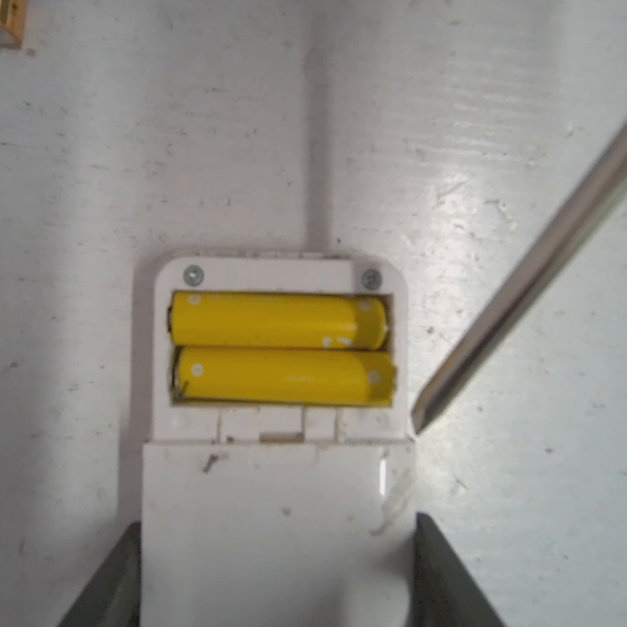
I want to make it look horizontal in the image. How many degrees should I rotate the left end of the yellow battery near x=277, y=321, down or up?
turn it down by 3 deg
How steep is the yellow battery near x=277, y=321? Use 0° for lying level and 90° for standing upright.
4 deg
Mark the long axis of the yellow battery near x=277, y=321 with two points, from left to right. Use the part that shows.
x=170, y=316 and x=387, y=326
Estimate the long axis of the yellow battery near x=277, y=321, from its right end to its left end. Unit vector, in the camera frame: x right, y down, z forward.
[-0.99, -0.03, -0.11]
